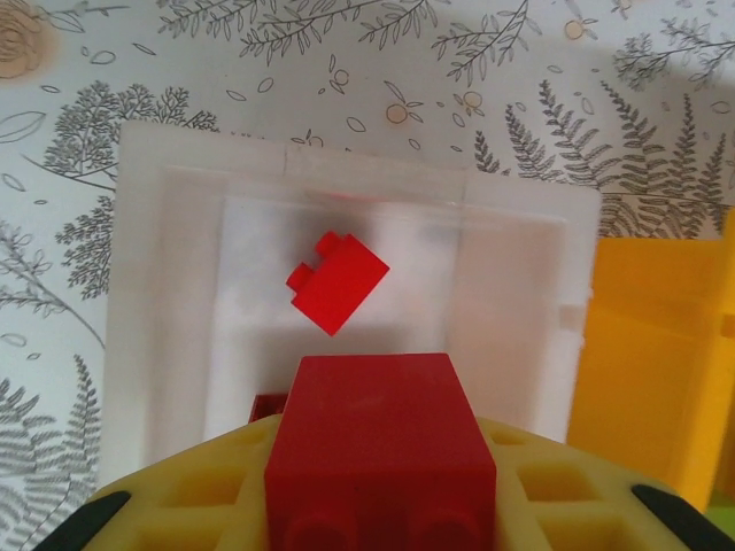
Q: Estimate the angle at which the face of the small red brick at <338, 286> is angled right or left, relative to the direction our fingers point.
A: 10 degrees right
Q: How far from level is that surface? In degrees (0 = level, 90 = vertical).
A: 1 degree
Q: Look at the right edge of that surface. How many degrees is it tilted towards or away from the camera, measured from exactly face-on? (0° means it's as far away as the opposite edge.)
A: 4 degrees away
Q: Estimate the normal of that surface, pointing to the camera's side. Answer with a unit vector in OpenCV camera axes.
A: (0.14, 0.07, -0.99)
